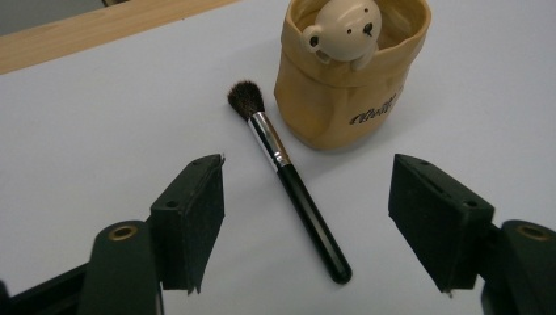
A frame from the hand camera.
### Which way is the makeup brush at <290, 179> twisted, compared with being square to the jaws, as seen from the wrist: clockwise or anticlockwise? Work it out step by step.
Ends: upper <237, 83>; lower <346, 282>
Axis, lower to upper (right, down, forward): (-0.43, -0.79, 0.44)
Fingers: (0.00, -0.30, 0.95)
Result: anticlockwise

